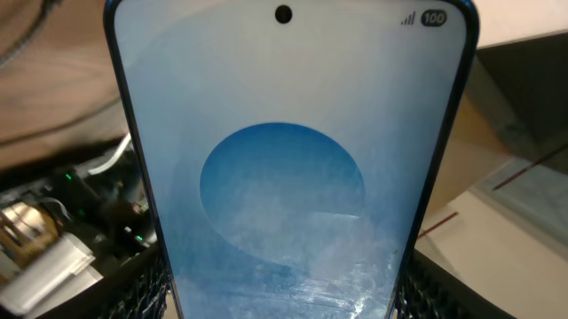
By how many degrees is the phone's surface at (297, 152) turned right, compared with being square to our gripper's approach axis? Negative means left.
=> -3
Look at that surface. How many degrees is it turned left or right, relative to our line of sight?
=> 2 deg left.
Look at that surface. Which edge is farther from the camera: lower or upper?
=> The lower edge.
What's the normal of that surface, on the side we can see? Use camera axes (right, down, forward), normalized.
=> (-0.07, 0.43, -0.90)
